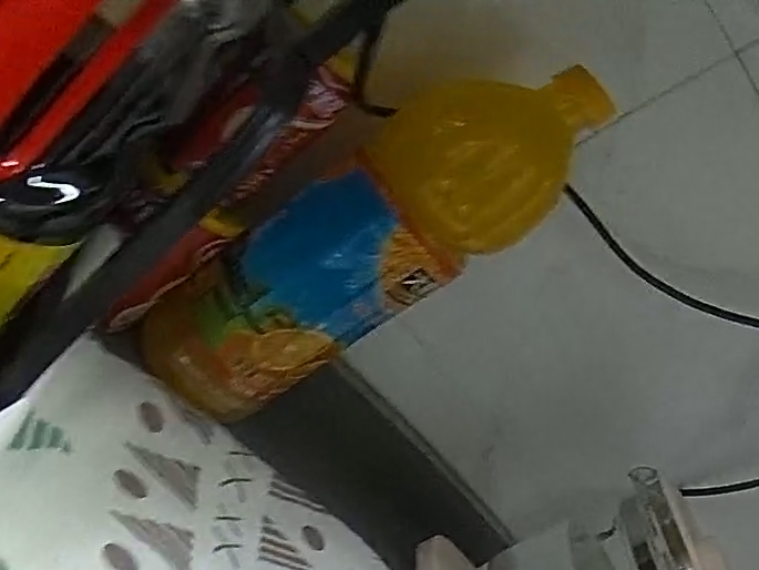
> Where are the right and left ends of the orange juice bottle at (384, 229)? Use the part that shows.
(597, 81) and (173, 396)
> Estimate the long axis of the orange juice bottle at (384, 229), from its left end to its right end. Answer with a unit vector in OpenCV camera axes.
(0.78, -0.60, -0.17)
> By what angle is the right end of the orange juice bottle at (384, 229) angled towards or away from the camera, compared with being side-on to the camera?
towards by 8 degrees
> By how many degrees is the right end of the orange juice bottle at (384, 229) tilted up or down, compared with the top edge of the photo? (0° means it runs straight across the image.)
up by 37 degrees
